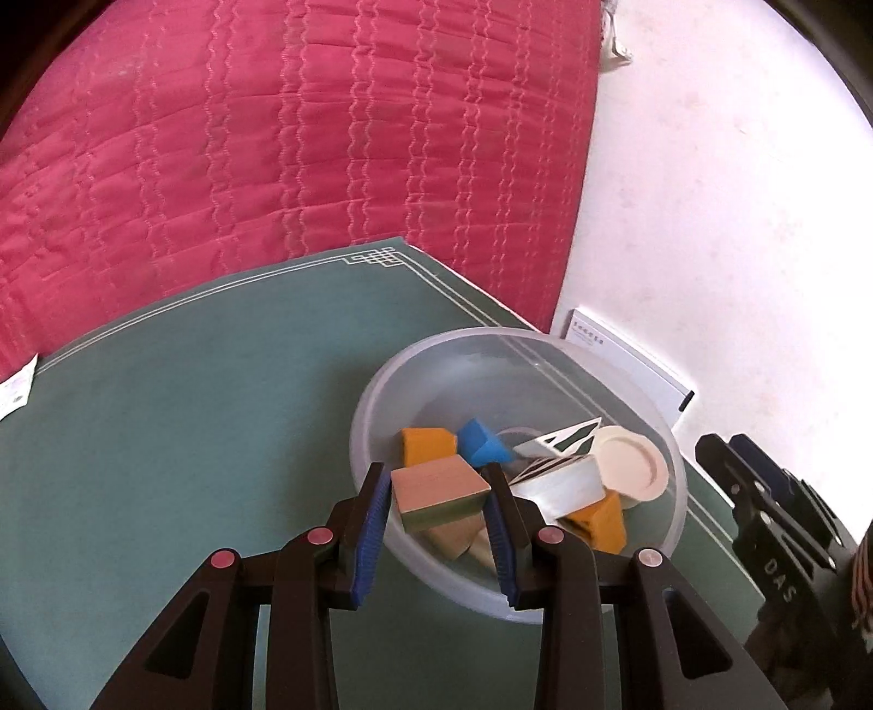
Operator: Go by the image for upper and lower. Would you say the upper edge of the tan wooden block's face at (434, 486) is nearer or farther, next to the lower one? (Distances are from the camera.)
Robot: farther
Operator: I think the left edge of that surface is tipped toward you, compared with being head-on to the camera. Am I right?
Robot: no
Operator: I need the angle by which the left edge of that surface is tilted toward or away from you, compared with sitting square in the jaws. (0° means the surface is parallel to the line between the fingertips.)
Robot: away by 10 degrees
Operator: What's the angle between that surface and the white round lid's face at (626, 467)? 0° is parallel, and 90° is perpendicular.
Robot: 28 degrees
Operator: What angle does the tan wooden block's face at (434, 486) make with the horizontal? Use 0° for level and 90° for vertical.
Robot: 28 degrees
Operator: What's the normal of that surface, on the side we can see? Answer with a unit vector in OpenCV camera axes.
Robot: [-0.16, -0.95, -0.25]
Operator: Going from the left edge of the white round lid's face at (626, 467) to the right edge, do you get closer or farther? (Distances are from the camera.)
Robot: farther
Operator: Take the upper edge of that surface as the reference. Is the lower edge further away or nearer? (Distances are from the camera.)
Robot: nearer
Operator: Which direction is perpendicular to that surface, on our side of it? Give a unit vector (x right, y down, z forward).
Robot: [0.07, -0.77, -0.64]
